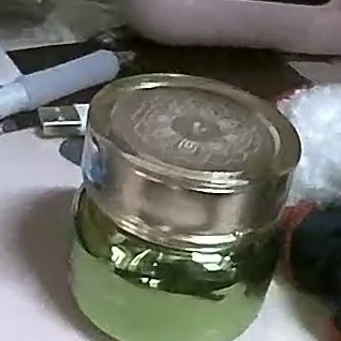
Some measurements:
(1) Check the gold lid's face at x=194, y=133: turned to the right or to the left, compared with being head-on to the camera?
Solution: Right.
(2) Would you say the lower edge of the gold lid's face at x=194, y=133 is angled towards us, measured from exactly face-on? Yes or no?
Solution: Yes.
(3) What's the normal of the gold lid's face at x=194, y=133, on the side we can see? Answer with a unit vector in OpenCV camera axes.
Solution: x=0.19, y=-0.78, z=-0.60
